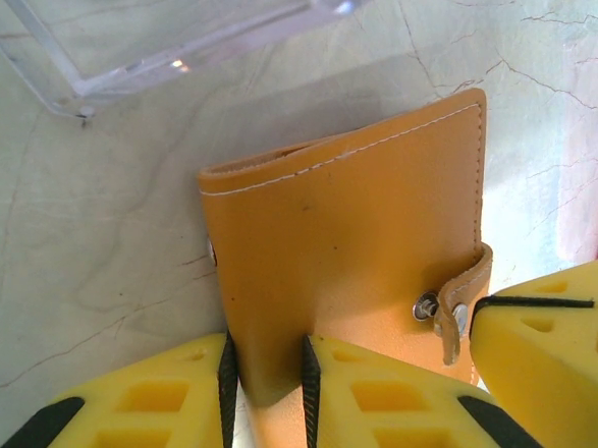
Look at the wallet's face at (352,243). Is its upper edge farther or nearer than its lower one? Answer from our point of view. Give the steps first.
Normal (right, down, forward): x=0.53, y=0.30, z=-0.79
Result: Nearer

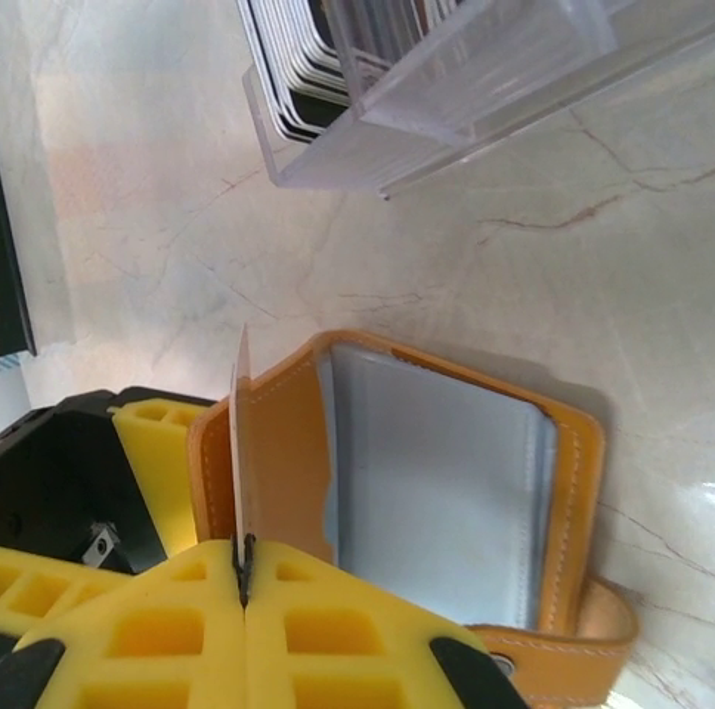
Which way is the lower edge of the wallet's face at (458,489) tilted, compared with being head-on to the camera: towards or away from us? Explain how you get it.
Normal (right, down, forward): x=-0.60, y=0.20, z=-0.77
Result: Away

